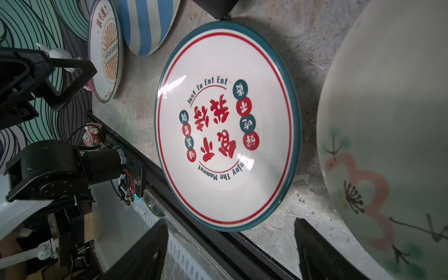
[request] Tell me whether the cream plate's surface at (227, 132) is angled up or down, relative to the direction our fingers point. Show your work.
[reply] Normal (right, down, forward): (-0.63, 0.10, -0.77)
Fingers: (0.02, -0.46, 0.89)
Result: up
